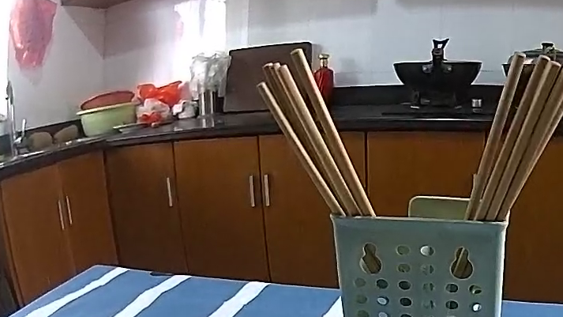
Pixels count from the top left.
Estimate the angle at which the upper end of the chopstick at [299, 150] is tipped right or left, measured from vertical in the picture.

left by 31 degrees

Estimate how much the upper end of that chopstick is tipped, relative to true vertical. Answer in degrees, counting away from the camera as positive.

-9

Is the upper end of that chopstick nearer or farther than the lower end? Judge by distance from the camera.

nearer

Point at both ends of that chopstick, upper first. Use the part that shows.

[259, 82] and [341, 217]

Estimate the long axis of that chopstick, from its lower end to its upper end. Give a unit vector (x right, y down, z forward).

[-0.53, -0.81, -0.24]

